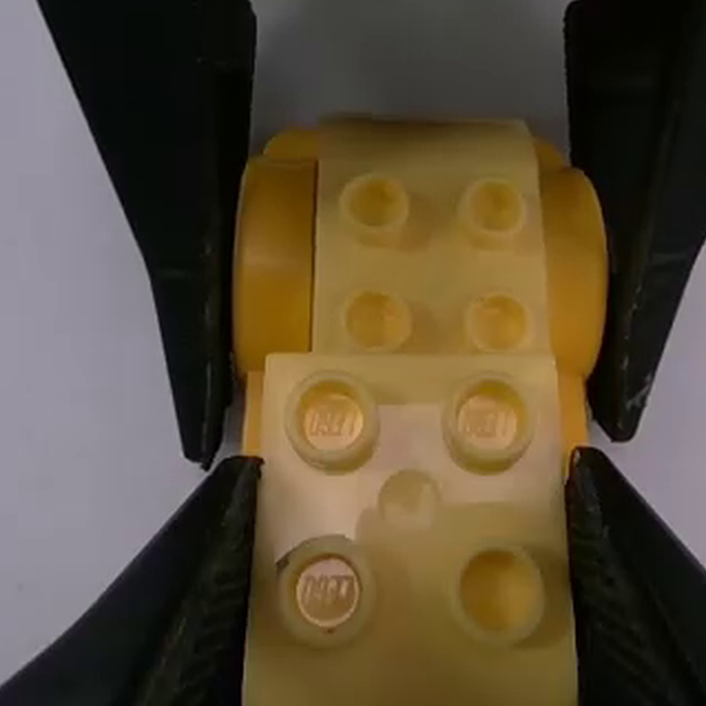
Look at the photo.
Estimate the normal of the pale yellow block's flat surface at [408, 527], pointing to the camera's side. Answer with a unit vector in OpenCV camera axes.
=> [0.04, -0.35, -0.94]
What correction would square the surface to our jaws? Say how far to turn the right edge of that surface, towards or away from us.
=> Turn it towards us by 6 degrees
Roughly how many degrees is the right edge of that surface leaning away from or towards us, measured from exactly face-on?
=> Away by 6 degrees
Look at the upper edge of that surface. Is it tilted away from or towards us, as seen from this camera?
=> Away
